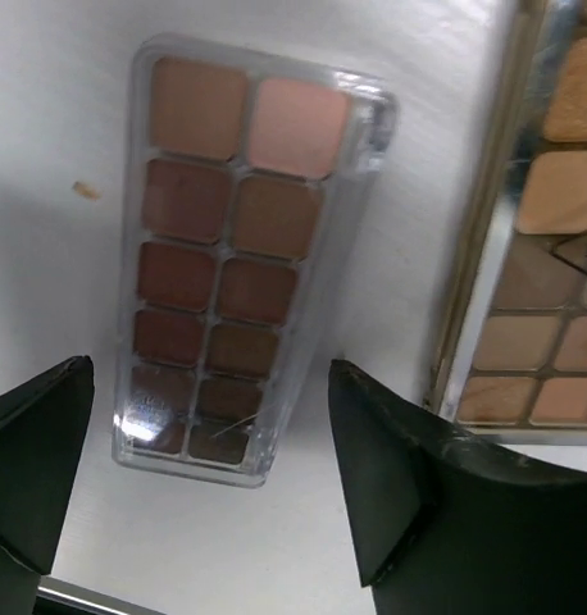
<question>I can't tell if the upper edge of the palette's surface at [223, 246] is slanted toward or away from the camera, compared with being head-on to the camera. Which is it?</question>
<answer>Toward</answer>
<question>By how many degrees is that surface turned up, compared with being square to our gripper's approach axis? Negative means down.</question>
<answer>15</answer>
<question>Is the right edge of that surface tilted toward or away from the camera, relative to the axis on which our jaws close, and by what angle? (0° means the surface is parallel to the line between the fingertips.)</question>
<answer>4 deg toward</answer>
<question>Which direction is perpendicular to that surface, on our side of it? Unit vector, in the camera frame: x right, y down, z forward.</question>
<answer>[0.04, 0.58, -0.82]</answer>
